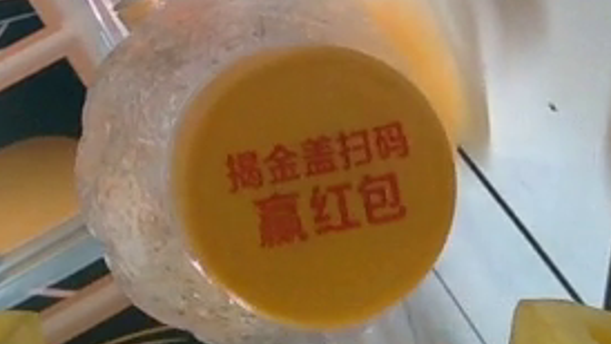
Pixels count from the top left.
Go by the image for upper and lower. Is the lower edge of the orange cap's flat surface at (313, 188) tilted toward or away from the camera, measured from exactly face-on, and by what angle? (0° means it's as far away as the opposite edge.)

away by 9°

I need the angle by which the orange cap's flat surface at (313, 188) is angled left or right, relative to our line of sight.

right by 5°

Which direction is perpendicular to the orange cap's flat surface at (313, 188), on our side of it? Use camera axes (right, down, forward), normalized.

(0.08, 0.13, -0.99)

